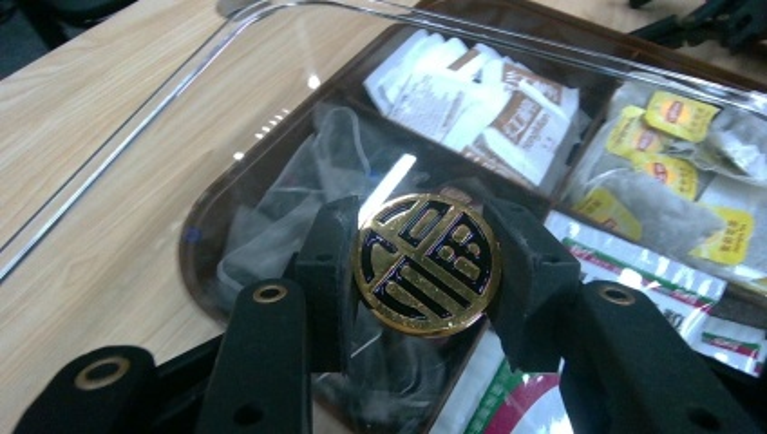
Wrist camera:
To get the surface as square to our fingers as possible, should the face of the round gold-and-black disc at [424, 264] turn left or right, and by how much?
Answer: Turn it right by 5°
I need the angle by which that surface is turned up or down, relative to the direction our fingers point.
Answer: Up by 40°
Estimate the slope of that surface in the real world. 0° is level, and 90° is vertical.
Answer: 9°
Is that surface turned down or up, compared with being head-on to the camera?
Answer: Up
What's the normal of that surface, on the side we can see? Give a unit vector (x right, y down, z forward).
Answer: [-0.07, -0.37, -0.93]
